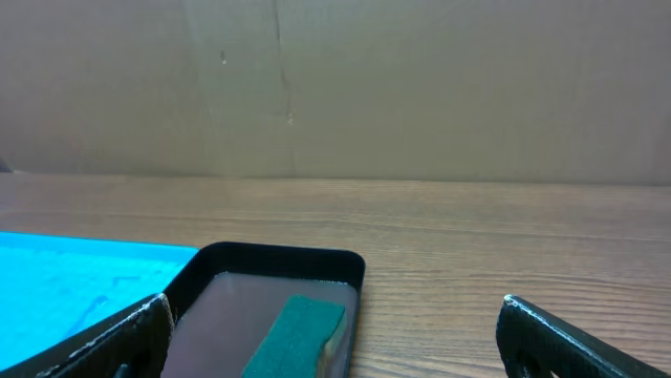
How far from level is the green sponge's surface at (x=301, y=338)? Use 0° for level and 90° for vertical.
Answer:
0 deg
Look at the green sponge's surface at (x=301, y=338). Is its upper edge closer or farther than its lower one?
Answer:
Farther
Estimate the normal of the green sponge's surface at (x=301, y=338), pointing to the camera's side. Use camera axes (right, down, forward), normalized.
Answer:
[-0.04, -0.91, -0.42]
